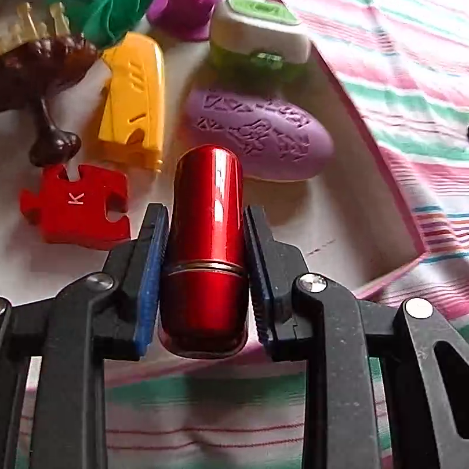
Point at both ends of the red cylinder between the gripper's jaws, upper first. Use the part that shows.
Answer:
column 208, row 145 and column 203, row 358
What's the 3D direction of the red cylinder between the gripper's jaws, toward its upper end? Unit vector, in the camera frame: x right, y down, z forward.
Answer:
(-0.03, -0.90, 0.44)
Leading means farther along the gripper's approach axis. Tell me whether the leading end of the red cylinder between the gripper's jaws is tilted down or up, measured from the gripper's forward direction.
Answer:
up
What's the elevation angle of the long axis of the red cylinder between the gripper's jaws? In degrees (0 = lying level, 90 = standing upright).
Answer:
8 degrees
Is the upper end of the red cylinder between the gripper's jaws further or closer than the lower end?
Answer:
further
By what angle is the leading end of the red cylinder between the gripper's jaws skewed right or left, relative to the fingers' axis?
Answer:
right by 2 degrees
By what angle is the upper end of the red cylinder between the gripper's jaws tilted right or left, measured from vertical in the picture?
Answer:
right by 1 degree
